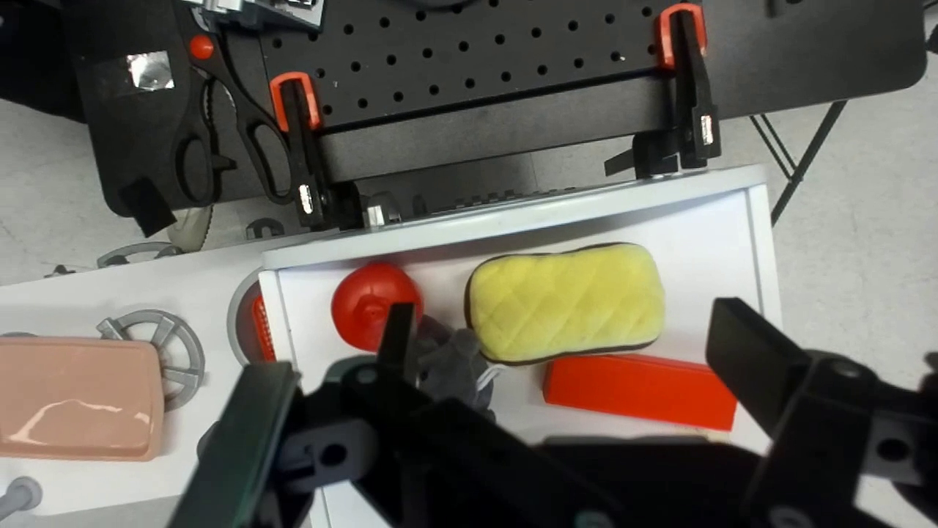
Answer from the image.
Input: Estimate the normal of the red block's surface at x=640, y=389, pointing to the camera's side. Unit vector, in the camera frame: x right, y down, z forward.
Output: (-0.05, 0.07, -1.00)
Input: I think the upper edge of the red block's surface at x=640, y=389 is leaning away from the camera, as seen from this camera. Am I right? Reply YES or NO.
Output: NO
